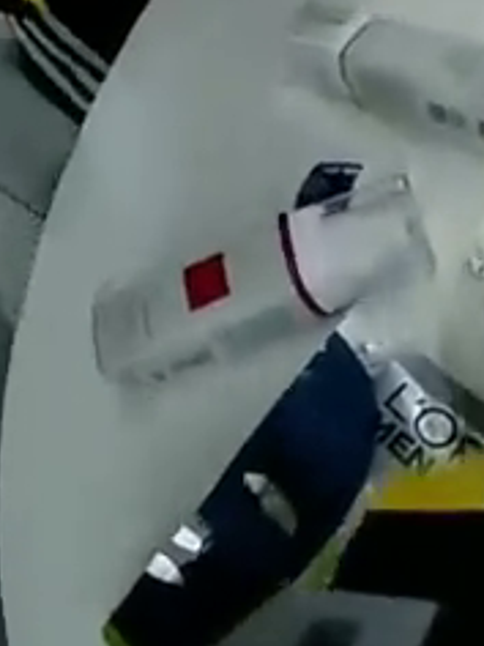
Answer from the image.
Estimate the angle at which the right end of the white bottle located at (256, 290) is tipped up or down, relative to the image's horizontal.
up by 23 degrees
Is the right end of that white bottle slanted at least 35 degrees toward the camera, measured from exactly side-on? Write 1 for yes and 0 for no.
0
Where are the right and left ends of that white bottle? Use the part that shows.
(424, 223) and (97, 360)
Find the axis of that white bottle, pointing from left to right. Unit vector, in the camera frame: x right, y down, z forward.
(0.88, -0.36, -0.31)
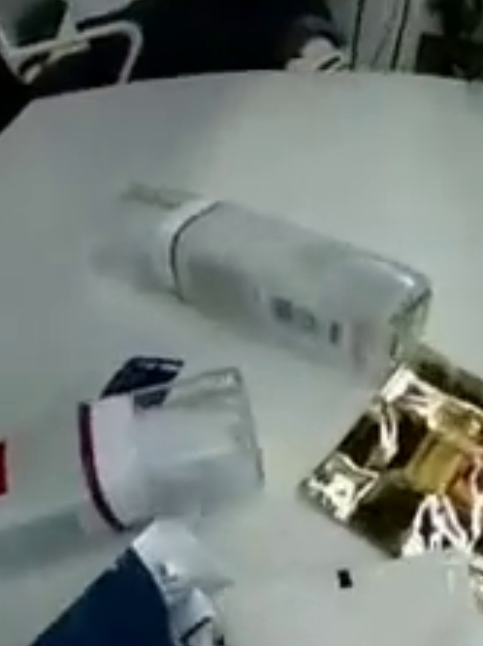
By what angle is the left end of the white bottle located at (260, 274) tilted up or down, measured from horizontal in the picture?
up by 22 degrees
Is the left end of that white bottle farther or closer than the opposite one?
farther
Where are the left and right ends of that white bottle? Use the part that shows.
(104, 216) and (414, 342)
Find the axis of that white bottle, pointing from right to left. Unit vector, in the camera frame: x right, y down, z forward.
(-0.78, -0.37, 0.50)
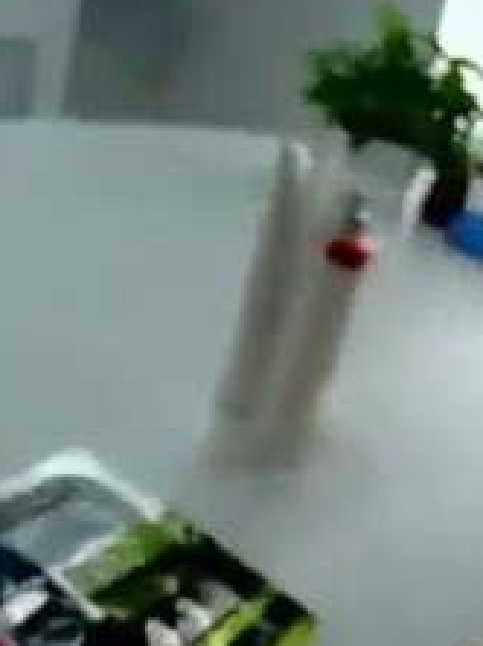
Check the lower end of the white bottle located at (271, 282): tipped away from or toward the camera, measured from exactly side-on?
away
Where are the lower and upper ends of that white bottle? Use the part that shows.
(237, 419) and (300, 144)
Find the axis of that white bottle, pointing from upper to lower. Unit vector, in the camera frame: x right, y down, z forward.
(-0.20, 0.86, 0.46)
